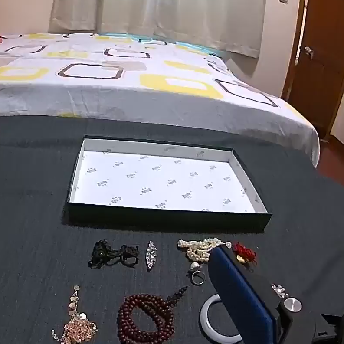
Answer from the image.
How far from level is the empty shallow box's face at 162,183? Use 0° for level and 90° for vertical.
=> 1 degree.
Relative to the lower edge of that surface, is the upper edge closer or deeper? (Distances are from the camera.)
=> Deeper.
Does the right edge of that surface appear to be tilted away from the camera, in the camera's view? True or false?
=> True.
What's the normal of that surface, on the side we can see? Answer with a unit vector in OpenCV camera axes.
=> [0.20, -0.81, -0.54]
